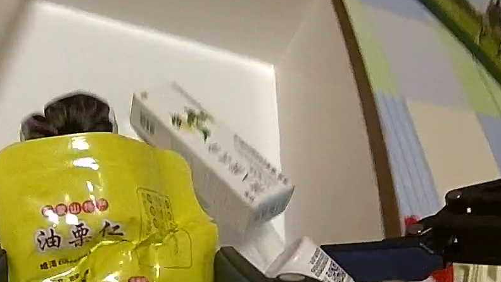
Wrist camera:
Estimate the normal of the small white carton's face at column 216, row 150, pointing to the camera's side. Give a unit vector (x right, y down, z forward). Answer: (0.22, -0.76, -0.62)
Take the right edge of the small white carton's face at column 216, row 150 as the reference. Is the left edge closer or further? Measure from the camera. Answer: Closer
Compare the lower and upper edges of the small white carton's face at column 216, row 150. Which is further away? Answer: Upper
